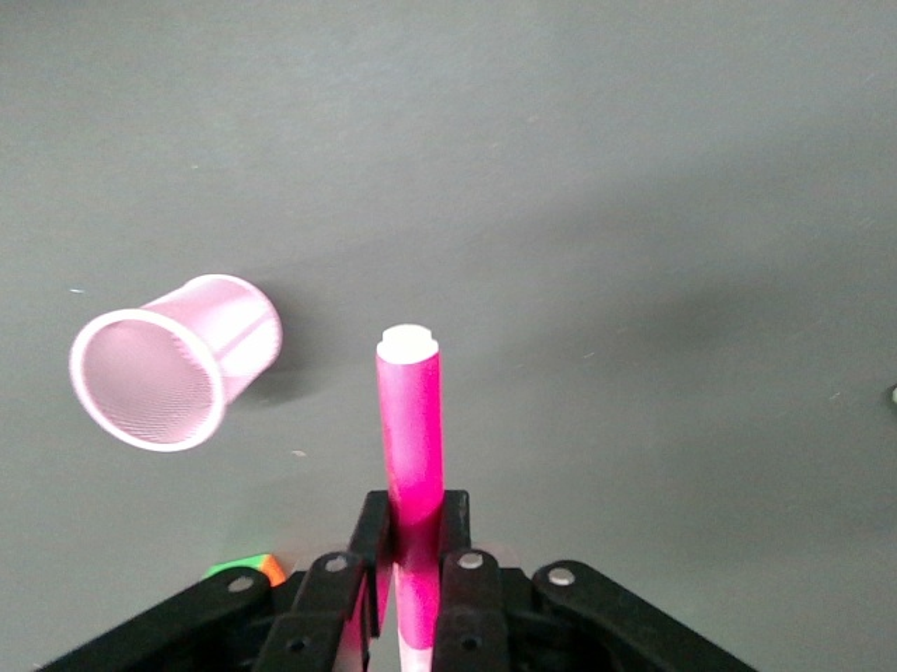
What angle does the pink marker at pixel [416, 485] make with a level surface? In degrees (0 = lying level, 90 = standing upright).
2°.

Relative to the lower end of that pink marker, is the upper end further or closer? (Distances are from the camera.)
Closer.

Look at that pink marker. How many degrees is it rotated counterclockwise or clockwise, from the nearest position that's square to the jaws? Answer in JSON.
{"direction": "none", "degrees": 0}

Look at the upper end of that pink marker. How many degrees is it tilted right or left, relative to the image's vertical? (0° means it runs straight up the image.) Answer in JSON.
{"direction": "left", "degrees": 2}

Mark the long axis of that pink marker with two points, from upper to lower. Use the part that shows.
[409, 324] and [423, 671]

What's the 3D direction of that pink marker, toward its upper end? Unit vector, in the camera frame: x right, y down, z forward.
[-0.02, -0.95, -0.32]

